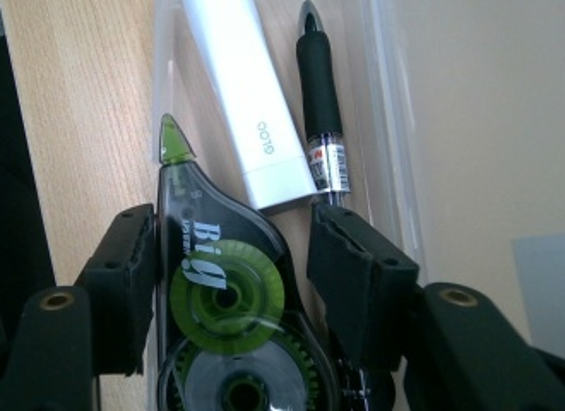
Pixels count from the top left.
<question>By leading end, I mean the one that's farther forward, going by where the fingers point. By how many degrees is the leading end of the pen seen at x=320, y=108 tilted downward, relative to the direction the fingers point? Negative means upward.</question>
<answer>-58</answer>
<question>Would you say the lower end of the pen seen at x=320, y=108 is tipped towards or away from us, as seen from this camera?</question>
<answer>towards</answer>
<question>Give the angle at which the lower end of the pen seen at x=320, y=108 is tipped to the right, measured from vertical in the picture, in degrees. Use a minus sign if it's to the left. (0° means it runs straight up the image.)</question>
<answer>8</answer>
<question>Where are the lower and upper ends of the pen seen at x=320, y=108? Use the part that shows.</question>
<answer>x=333, y=205 and x=305, y=0</answer>
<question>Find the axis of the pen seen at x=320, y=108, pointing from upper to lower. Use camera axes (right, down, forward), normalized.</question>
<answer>x=0.10, y=0.97, z=-0.23</answer>
